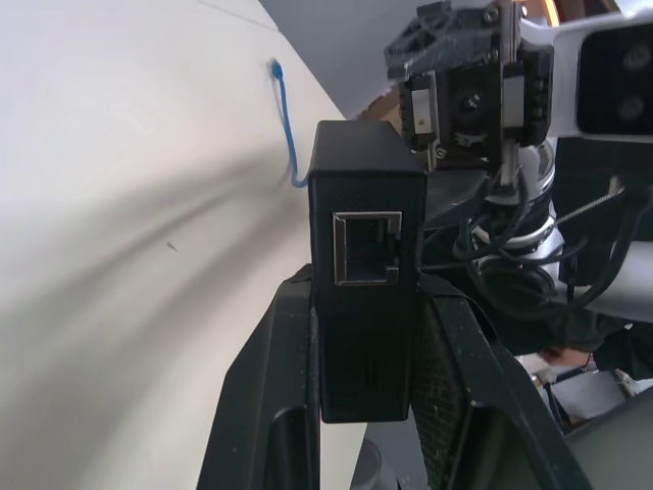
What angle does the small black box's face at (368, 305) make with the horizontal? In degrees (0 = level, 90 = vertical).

82°

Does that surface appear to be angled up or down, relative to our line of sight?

Down

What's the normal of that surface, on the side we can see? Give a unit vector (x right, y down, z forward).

[-0.12, 0.34, -0.93]

